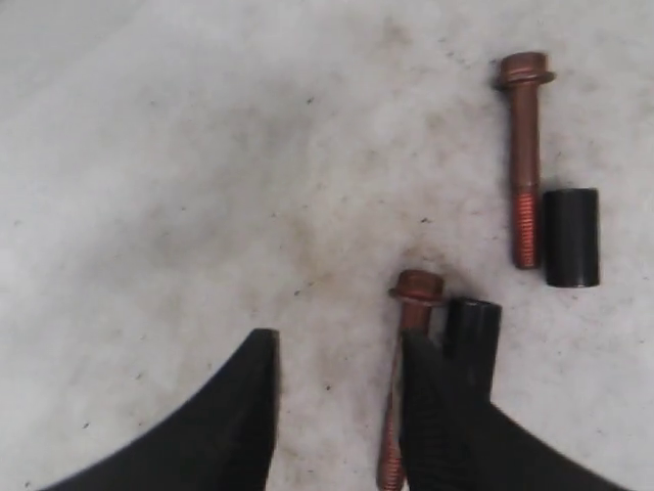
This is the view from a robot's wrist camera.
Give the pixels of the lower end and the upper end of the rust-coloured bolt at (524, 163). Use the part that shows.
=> (526, 268) and (521, 52)
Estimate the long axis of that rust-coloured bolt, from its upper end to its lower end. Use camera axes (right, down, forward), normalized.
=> [0.07, 0.99, 0.15]
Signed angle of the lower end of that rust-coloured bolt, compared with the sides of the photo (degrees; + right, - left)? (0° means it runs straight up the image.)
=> 1
